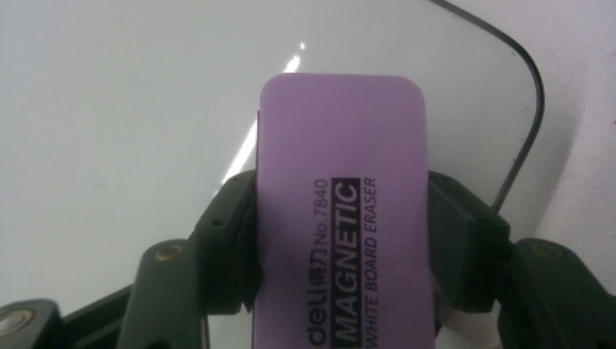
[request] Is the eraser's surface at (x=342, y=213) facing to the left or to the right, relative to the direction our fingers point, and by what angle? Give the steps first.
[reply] Normal (right, down, forward): [0.02, -0.13, -0.99]
Fingers: [0.00, -0.30, 0.95]
Result: to the right by 1 degree
